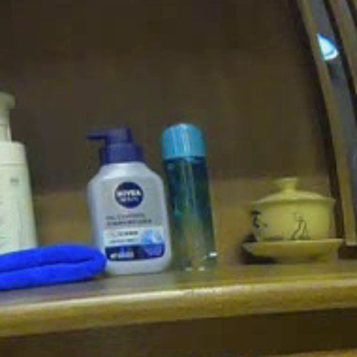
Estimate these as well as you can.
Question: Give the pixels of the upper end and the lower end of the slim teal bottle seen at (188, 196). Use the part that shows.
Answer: (178, 122) and (197, 270)

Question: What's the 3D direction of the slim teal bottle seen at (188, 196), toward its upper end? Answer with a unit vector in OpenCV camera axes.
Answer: (-0.10, -0.99, 0.10)

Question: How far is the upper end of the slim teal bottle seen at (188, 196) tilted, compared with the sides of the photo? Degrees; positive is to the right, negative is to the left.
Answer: -7

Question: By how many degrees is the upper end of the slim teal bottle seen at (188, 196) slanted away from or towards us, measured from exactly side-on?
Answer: 4° away from us.

